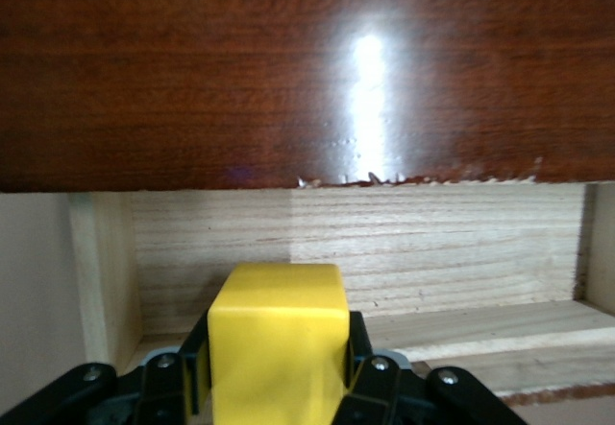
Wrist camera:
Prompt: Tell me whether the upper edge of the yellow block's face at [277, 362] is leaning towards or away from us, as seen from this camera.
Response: towards us

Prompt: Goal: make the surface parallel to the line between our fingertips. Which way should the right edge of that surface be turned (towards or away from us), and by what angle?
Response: 0 degrees

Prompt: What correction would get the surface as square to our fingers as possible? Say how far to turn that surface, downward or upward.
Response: 0 degrees

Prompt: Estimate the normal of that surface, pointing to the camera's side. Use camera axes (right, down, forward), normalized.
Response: x=0.01, y=0.16, z=-0.99

